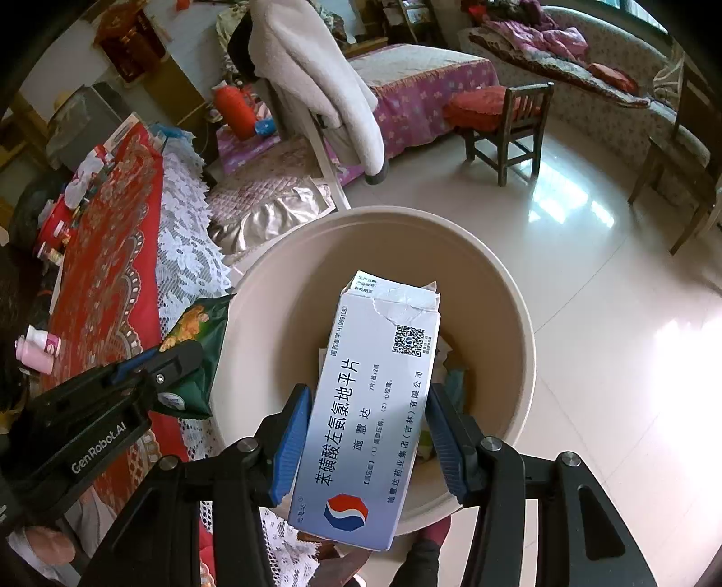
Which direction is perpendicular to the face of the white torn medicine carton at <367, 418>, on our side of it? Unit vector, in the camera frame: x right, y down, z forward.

(-0.07, -0.46, -0.89)

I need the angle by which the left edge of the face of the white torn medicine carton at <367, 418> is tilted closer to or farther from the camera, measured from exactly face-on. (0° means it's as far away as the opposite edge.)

3° farther

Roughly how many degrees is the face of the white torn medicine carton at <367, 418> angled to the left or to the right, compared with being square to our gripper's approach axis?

5° left

